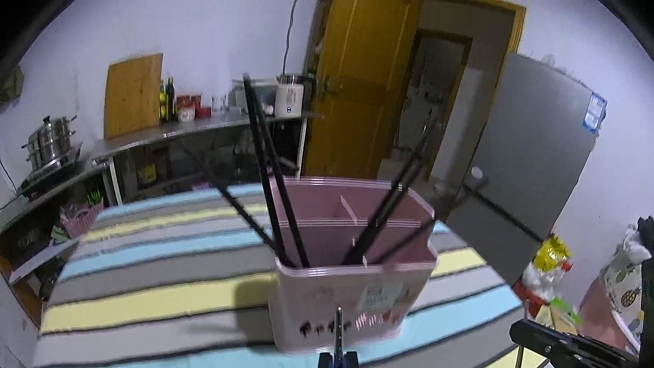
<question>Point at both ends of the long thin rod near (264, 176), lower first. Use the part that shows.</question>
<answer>(283, 260) and (249, 93)</answer>
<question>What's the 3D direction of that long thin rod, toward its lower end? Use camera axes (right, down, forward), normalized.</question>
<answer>[0.08, 0.92, 0.39]</answer>
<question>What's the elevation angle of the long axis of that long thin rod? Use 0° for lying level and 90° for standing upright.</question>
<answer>77°</answer>
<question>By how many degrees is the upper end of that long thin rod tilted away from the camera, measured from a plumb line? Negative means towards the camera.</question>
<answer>3</answer>
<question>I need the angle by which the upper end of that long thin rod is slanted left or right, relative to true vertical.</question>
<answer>13° left</answer>
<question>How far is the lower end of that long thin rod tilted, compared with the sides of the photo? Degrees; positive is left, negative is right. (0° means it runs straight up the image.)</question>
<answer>-12</answer>
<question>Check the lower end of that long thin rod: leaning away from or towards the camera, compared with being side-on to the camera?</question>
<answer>away</answer>
